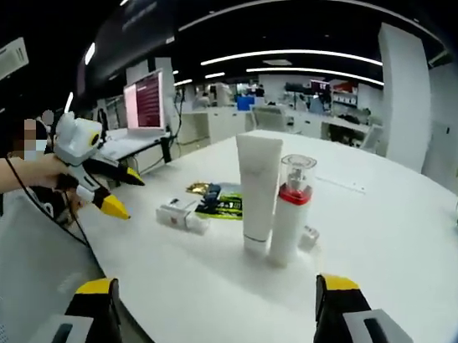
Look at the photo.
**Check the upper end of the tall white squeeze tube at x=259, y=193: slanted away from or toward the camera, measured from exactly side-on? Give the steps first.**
Ends: upper x=258, y=133; lower x=257, y=253
Axis, lower to upper (right, down, forward): x=-0.07, y=-0.94, z=-0.33
Result: toward

